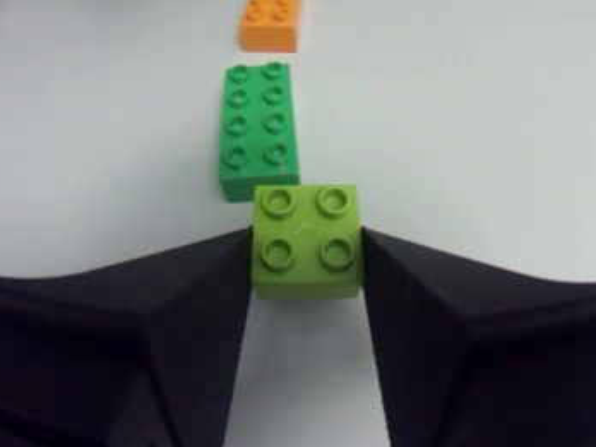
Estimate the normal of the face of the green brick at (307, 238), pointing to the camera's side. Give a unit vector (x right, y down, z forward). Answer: (-0.03, -0.35, -0.94)
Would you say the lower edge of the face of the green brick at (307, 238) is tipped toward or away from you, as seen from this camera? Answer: toward me
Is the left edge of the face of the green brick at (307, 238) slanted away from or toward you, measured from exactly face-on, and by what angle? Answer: 0 degrees
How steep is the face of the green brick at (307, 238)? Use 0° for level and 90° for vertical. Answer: 5 degrees
